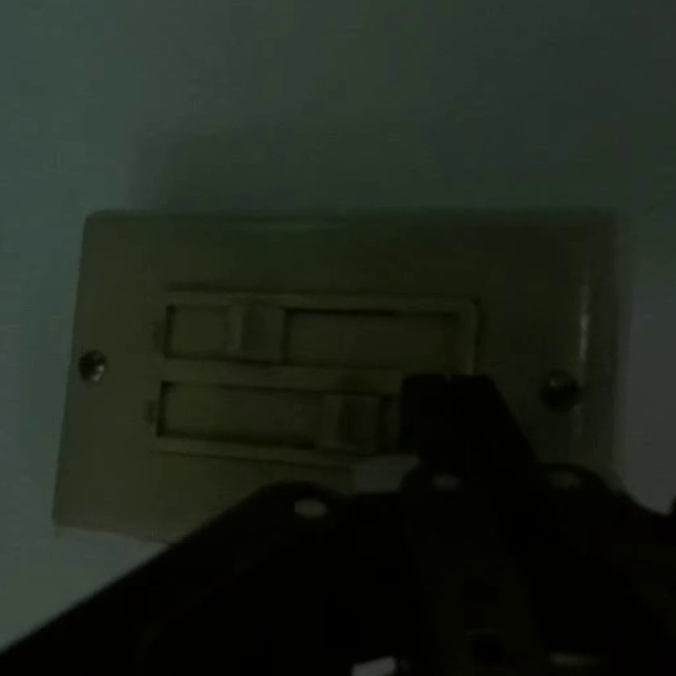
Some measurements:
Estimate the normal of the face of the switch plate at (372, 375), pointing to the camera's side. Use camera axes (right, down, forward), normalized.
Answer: x=-0.24, y=-0.18, z=-0.95
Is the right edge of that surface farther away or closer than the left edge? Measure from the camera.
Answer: Closer
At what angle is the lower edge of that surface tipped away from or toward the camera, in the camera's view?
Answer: Toward by 8 degrees
